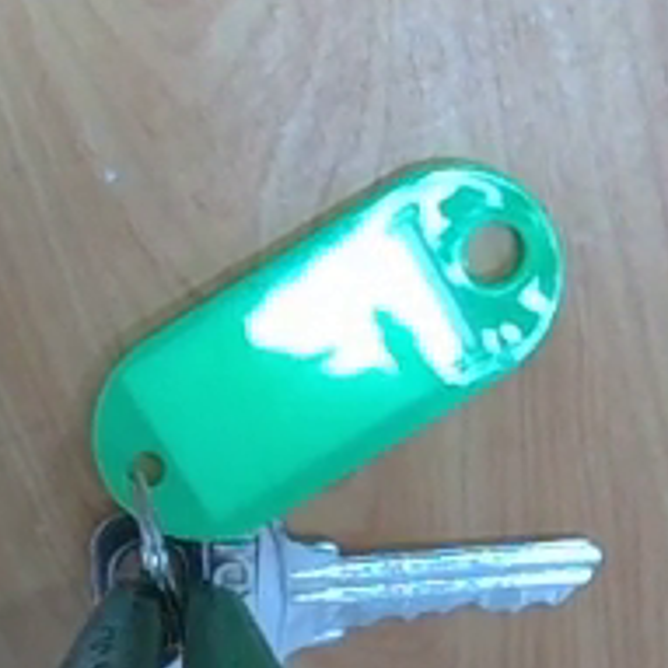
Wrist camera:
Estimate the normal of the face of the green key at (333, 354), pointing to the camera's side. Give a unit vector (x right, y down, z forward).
x=0.20, y=0.23, z=-0.95
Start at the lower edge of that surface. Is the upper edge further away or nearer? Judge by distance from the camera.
nearer
